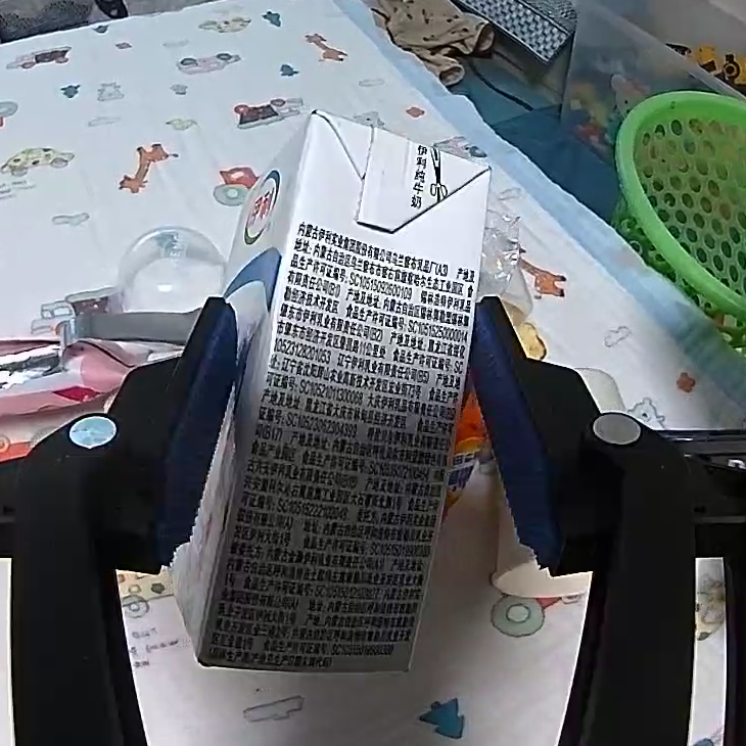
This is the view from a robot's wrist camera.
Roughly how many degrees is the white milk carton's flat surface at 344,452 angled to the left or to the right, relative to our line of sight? Right by 13 degrees.
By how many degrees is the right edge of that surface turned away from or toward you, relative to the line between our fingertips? Away by 12 degrees.
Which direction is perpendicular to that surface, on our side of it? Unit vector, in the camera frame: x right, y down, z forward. (0.26, 0.01, -0.97)
